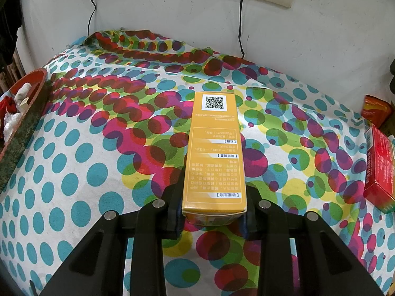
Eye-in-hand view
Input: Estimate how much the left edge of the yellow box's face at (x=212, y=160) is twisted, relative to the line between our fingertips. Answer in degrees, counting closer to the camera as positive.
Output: 2
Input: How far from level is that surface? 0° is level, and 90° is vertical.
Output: 2 deg
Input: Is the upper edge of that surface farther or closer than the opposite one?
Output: farther
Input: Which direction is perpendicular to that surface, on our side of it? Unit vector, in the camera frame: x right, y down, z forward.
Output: x=-0.04, y=-0.54, z=-0.84
